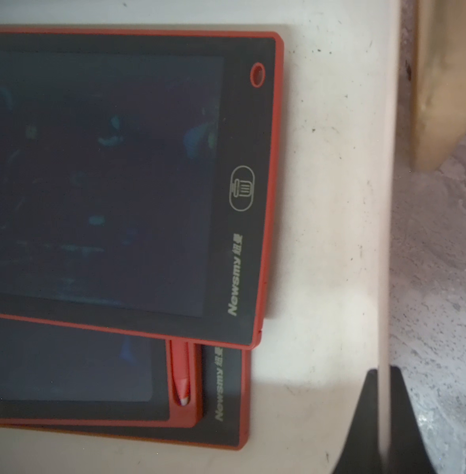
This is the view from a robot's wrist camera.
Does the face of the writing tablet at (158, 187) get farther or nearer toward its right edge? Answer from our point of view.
nearer
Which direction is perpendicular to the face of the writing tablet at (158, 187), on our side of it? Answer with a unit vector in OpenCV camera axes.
x=-0.56, y=0.02, z=-0.83
